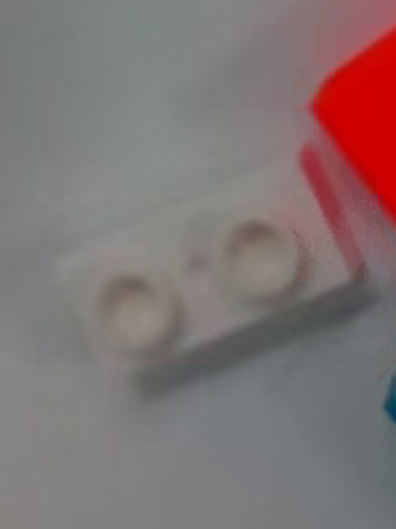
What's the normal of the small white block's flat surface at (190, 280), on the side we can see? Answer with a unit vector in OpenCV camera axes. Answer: (-0.20, 0.30, -0.93)
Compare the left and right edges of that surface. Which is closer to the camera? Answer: right
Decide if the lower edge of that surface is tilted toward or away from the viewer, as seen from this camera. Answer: away
